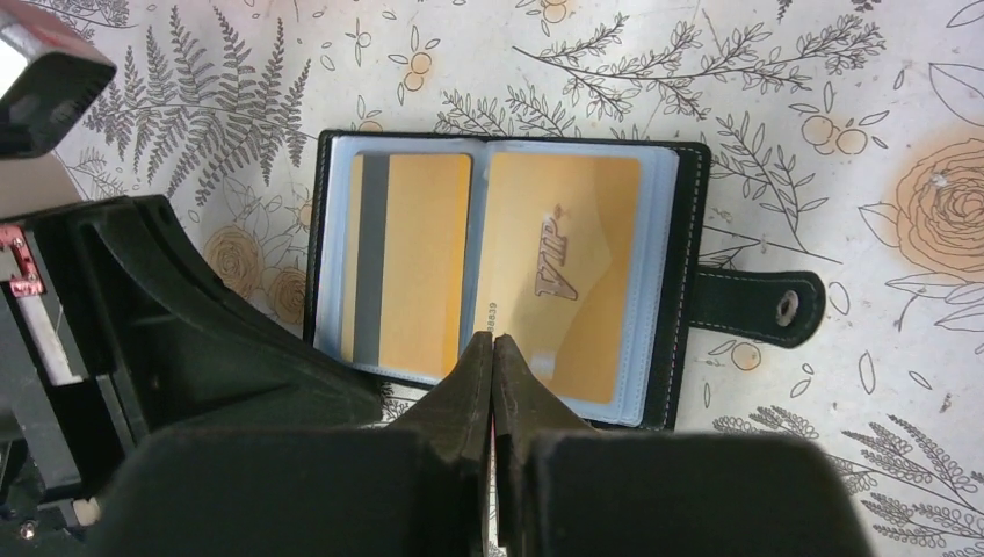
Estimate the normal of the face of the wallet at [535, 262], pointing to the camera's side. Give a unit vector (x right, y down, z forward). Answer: (-0.33, 0.01, -0.95)
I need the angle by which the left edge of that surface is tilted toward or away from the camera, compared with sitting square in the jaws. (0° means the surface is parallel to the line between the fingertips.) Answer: 18° away
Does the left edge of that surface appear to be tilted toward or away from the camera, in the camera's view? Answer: away
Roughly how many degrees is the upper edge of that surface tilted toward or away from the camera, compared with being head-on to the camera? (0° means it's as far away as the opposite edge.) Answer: 1° away
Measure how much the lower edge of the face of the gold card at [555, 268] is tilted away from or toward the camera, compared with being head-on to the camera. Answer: 0°
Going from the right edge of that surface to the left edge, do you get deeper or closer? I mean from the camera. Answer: deeper
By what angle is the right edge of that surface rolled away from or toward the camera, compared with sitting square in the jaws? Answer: 18° toward
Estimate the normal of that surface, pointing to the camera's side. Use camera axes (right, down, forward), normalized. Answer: (-0.33, 0.01, -0.95)
